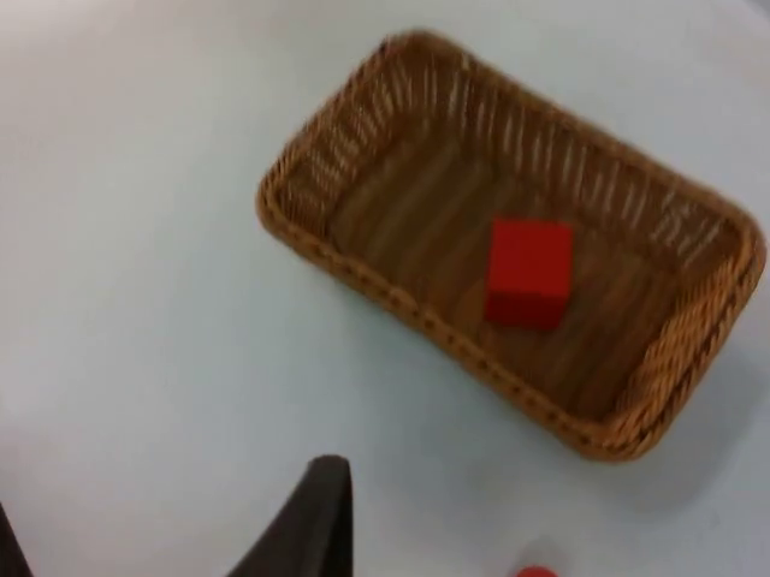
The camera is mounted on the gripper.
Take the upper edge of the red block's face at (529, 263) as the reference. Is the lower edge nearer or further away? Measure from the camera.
nearer
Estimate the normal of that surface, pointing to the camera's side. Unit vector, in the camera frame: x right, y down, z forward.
[-0.01, -0.47, -0.88]
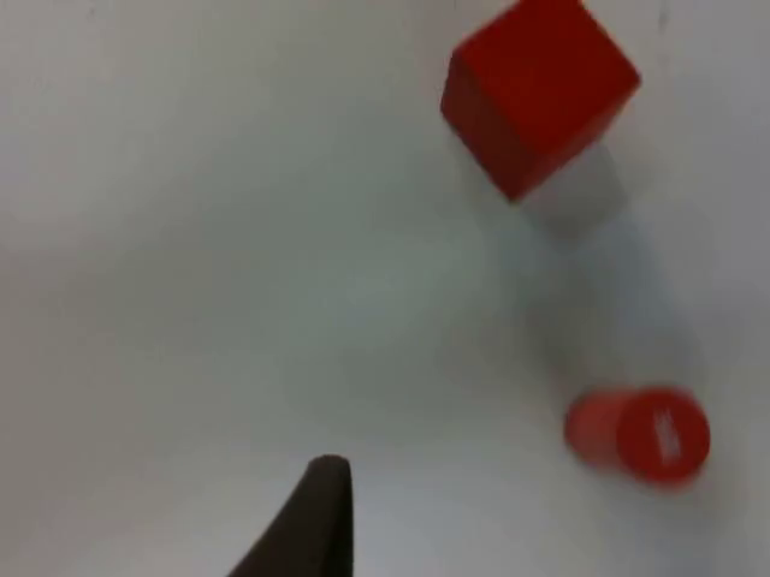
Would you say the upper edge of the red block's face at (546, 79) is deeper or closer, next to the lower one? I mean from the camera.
deeper
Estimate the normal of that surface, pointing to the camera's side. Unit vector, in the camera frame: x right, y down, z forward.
[0.01, -0.15, -0.99]
